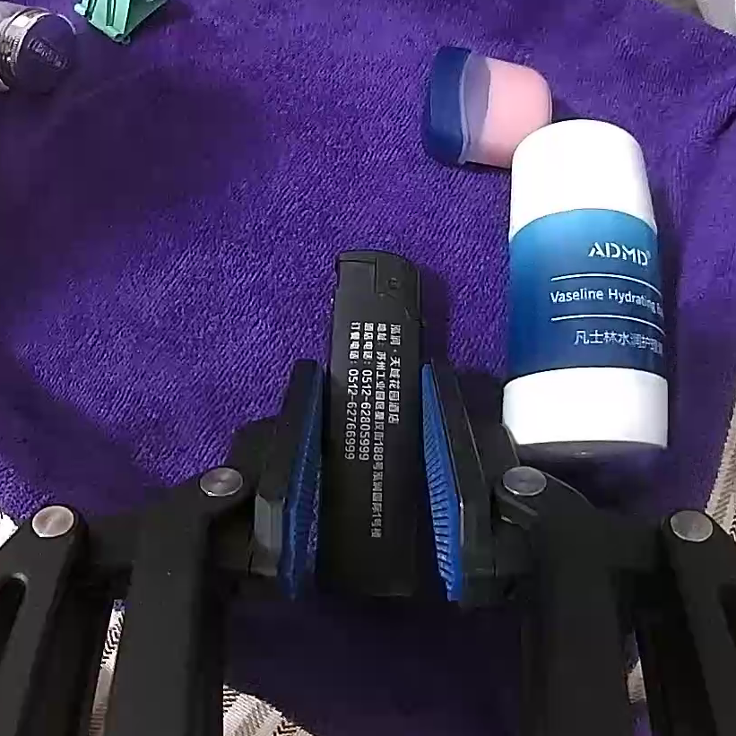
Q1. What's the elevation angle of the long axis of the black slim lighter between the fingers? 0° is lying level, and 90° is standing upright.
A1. 5 degrees

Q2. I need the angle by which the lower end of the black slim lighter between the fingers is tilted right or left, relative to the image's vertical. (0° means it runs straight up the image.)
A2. Left by 3 degrees

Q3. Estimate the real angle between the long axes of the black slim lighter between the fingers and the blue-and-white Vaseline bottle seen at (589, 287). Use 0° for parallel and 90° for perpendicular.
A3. 7 degrees

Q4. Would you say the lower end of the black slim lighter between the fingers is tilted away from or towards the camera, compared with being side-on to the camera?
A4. Towards the camera

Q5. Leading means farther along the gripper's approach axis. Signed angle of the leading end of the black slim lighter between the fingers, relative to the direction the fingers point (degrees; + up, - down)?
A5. 43

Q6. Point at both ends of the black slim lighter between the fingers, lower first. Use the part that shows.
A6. (365, 596) and (383, 251)

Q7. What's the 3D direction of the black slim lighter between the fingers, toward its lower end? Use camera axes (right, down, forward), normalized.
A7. x=-0.06, y=0.95, z=-0.32

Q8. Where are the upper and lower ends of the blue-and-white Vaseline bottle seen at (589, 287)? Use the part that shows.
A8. (581, 119) and (584, 455)

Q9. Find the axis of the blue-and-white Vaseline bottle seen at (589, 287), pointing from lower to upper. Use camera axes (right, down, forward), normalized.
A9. x=0.16, y=-0.95, z=0.25

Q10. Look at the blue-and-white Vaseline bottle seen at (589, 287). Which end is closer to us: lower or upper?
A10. The lower end

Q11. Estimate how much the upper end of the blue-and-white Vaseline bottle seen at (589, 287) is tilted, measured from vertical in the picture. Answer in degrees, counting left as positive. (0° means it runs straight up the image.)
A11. 1

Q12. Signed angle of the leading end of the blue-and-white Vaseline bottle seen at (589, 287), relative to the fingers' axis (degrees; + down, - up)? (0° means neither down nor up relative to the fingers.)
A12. -46

